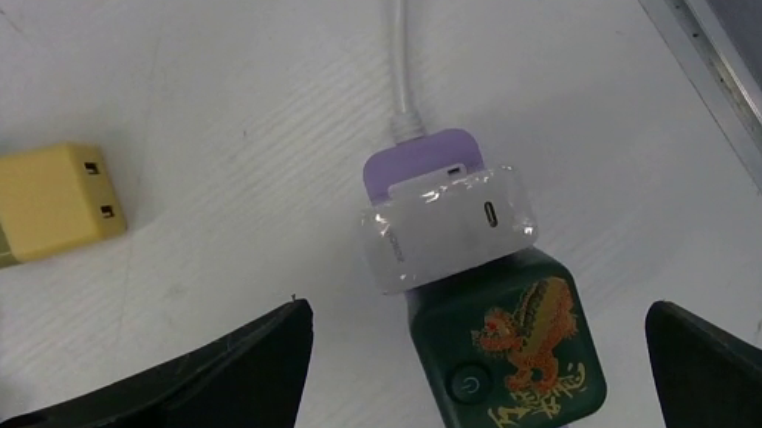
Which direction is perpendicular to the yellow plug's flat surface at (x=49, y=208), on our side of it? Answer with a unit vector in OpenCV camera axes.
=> x=0.06, y=0.08, z=-1.00
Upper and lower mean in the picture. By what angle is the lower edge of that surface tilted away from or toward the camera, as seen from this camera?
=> Away from the camera by 5°.
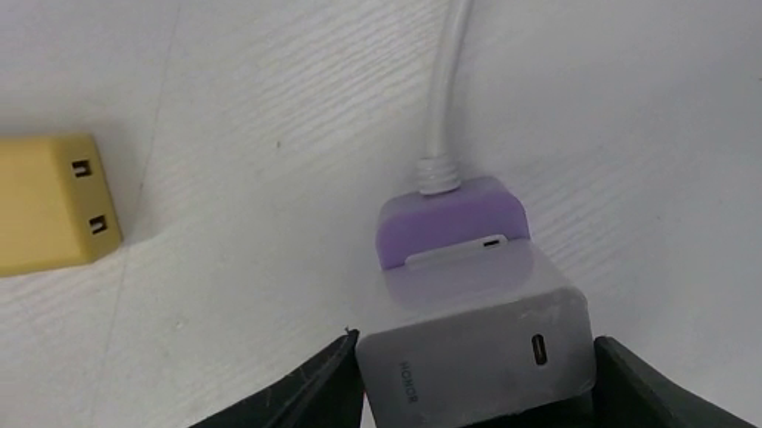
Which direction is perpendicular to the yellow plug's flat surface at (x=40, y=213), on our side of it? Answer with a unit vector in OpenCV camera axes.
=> x=0.04, y=0.18, z=-0.98
